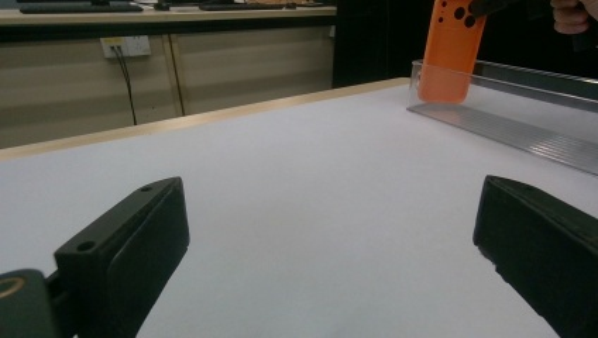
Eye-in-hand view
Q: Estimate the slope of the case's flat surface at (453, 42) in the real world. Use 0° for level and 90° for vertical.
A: 81°.
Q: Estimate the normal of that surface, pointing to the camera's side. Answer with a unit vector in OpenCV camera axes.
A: x=-0.32, y=0.35, z=-0.88
